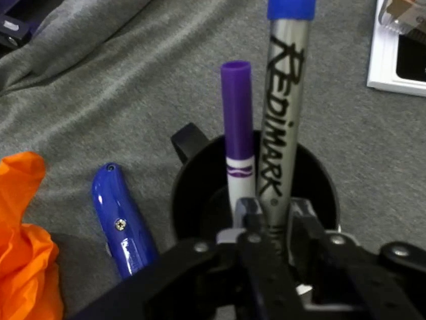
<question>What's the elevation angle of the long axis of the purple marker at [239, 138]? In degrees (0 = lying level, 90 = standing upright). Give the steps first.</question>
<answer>Ends: lower [243, 211]; upper [235, 61]
Axis, upper to lower (right, down, forward): x=0.09, y=0.87, z=0.49
Up: x=-0.06, y=-0.33, z=-0.94
Result: 49°</answer>
